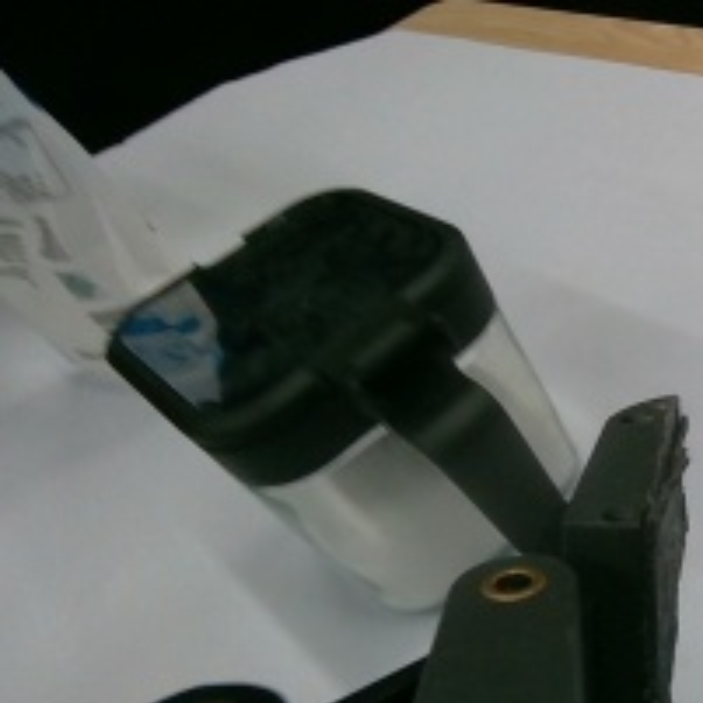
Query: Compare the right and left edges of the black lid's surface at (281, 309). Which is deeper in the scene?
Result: left
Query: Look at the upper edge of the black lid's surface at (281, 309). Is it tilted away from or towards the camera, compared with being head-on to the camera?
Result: away
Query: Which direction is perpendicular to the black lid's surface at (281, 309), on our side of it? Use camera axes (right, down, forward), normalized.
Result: [-0.49, -0.70, -0.52]
